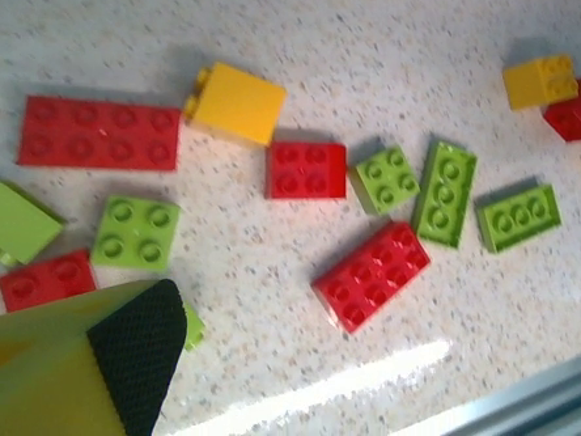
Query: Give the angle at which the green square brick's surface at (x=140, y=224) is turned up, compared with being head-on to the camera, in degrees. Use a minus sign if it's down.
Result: -2
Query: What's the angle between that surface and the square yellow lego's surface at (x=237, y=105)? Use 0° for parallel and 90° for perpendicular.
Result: 1 deg
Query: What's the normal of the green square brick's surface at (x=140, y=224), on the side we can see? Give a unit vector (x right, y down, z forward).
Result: (0.27, 0.02, -0.96)
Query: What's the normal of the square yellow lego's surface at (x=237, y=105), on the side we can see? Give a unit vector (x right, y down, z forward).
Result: (0.26, 0.04, -0.97)
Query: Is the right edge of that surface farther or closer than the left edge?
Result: farther
